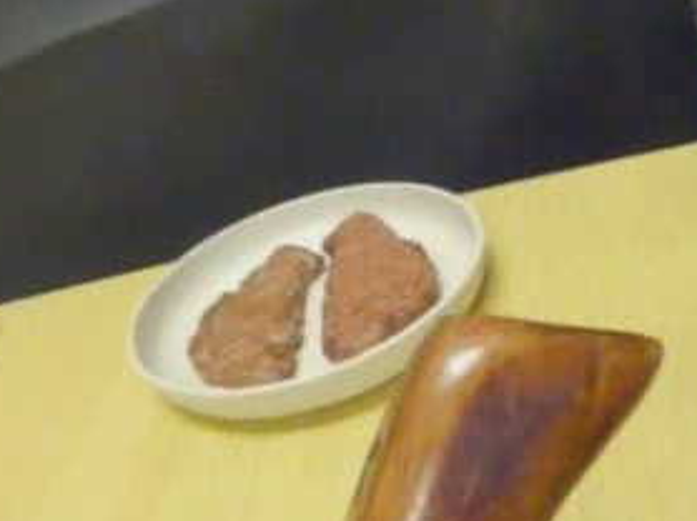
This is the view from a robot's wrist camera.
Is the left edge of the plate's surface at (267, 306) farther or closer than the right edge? Farther.
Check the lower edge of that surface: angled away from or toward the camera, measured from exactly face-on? Toward.
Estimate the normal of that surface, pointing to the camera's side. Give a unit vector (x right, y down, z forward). x=-0.34, y=-0.82, z=-0.47
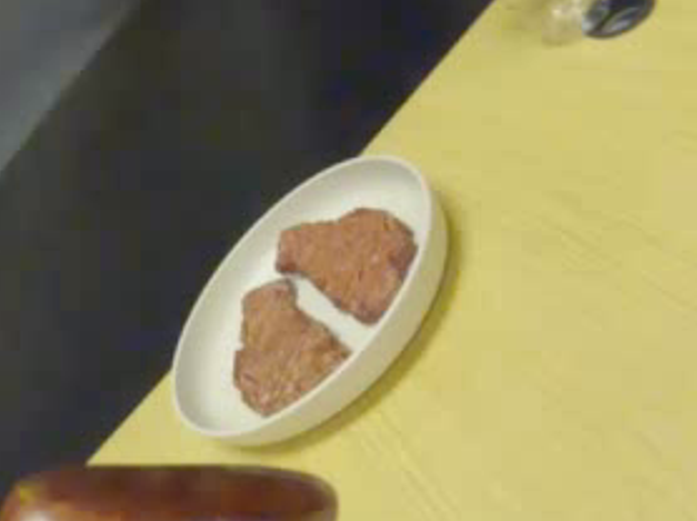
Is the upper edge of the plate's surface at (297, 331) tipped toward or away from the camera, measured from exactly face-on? Away.
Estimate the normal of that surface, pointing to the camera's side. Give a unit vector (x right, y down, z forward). x=-0.61, y=-0.60, z=-0.52
